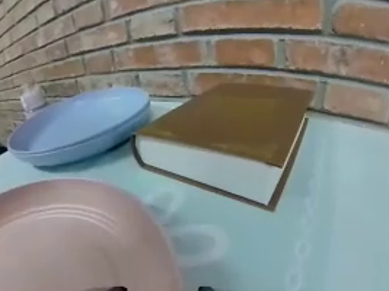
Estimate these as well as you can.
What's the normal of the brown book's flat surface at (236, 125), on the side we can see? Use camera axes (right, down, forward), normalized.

(-0.05, -0.87, -0.50)

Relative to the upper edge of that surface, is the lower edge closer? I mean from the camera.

Yes

